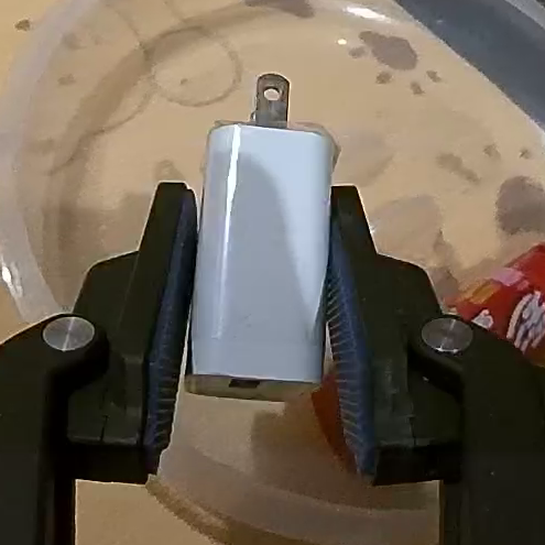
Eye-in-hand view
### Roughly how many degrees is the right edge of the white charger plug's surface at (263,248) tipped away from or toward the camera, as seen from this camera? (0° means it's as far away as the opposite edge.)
Away from the camera by 10 degrees

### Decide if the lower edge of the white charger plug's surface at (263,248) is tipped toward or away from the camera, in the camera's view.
Toward the camera

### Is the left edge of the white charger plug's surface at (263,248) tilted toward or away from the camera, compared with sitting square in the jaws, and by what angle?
Toward the camera by 8 degrees

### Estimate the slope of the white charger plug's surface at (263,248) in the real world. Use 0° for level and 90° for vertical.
11 degrees

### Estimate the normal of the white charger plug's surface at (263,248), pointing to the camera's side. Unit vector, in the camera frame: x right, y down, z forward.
x=0.19, y=-0.27, z=-0.95

